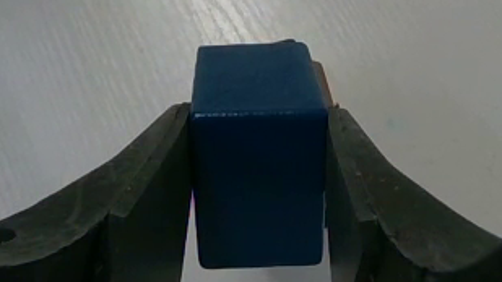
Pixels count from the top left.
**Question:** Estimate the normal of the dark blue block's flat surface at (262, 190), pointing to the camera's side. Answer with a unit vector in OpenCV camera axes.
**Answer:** [0.02, 0.53, -0.85]

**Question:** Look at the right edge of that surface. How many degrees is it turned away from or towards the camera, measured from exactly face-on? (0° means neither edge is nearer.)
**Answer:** Away from the camera by 3°.

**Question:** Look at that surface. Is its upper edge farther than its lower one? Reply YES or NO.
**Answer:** NO

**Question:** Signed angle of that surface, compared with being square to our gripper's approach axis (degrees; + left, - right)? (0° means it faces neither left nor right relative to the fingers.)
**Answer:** -5

